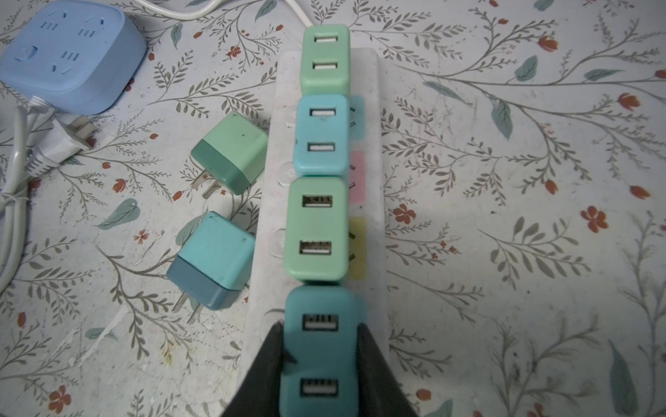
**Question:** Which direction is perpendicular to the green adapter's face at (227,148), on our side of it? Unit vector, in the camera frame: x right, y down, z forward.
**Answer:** [0.01, -0.30, -0.95]

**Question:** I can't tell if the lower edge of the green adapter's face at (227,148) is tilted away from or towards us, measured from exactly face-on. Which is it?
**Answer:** Towards us

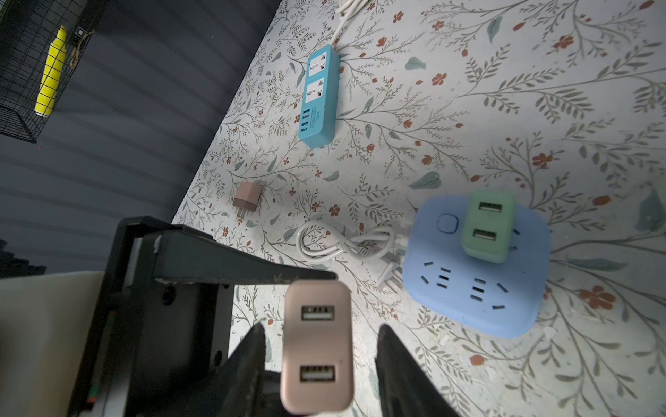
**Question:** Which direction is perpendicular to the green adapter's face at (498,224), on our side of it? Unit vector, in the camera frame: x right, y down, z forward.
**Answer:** [-0.55, -0.25, -0.80]

